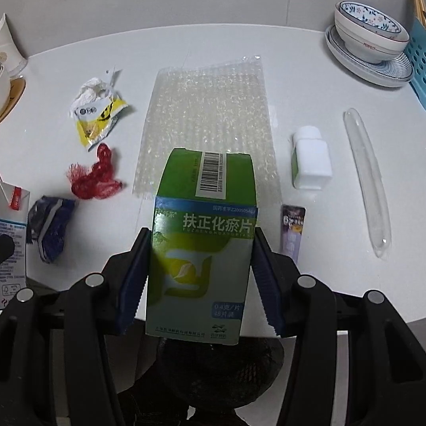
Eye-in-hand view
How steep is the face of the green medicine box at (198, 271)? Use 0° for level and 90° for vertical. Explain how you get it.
Normal (right, down, forward): [0.02, 0.03, -1.00]
Up: [-0.08, -0.32, -0.95]
Result: 21°
